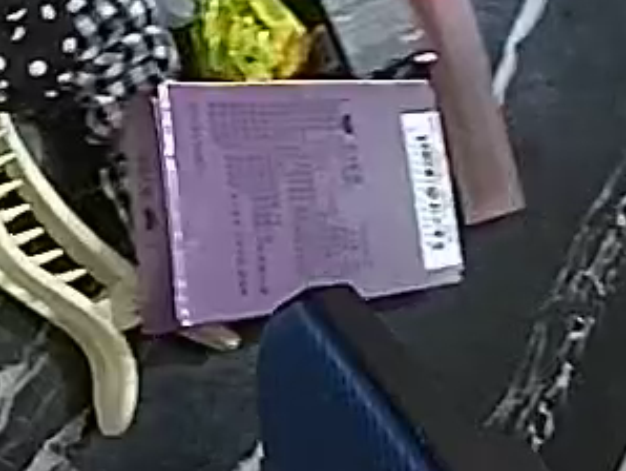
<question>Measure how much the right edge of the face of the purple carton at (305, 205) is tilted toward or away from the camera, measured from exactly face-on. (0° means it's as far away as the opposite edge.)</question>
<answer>Away by 43 deg.</answer>
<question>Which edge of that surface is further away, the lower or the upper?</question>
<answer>Upper.</answer>
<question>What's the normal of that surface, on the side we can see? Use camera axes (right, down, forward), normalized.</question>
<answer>x=0.68, y=-0.14, z=-0.72</answer>
